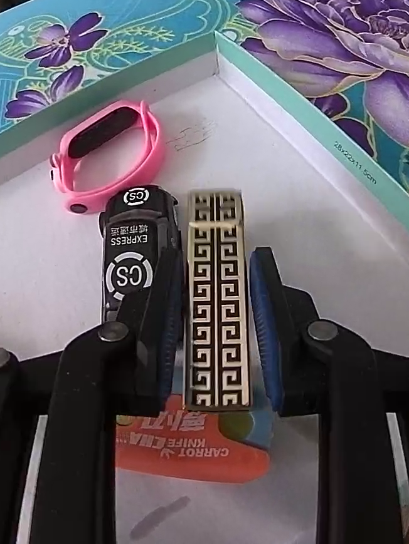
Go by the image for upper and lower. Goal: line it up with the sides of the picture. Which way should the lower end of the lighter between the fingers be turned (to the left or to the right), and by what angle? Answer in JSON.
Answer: {"turn": "none", "degrees": 0}
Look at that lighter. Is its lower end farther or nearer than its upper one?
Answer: nearer
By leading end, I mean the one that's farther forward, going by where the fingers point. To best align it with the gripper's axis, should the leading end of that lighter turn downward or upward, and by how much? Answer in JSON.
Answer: {"turn": "down", "degrees": 36}
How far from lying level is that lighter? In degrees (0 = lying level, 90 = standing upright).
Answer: 3°
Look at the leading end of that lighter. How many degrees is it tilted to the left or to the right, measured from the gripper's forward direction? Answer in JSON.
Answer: {"direction": "none", "degrees": 0}
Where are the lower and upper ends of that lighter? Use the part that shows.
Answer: (217, 412) and (216, 189)
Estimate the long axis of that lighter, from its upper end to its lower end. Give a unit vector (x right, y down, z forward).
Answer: [-0.01, 0.92, -0.39]
